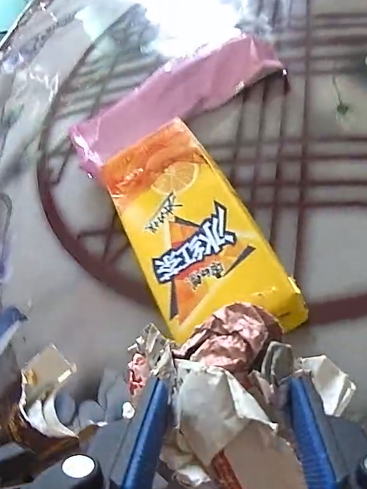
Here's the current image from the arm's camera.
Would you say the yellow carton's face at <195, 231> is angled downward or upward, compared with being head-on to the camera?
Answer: Up.
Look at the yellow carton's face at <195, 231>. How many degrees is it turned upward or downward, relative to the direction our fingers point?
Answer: Up by 37 deg.
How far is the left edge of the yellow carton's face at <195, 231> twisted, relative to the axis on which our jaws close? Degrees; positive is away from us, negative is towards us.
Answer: 17
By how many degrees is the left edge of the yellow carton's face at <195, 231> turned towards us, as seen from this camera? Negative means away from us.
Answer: -25
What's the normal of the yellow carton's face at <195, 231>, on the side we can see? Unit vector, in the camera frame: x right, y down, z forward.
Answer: x=-0.39, y=-0.44, z=-0.81
